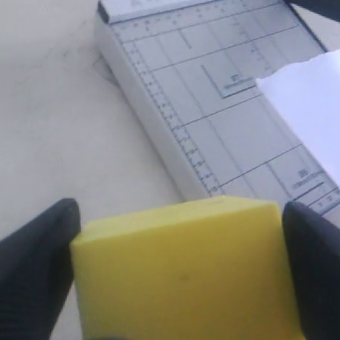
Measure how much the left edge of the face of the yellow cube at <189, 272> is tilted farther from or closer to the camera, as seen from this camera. 13 degrees closer
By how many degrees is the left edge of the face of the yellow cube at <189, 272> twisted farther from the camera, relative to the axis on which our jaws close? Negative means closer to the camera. -11
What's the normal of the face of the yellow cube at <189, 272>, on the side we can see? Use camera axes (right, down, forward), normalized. x=0.18, y=-0.14, z=-0.97
